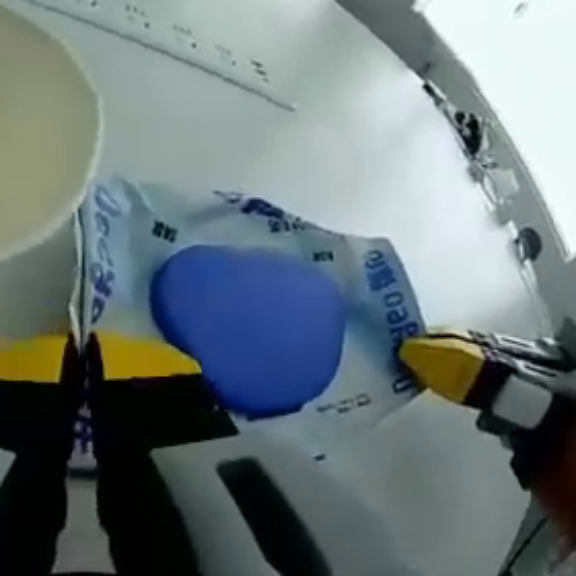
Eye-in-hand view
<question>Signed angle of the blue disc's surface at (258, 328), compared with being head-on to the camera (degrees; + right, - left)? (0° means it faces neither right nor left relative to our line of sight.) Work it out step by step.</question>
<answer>Normal (right, down, forward): x=0.68, y=-0.42, z=-0.60
Result: 44</answer>
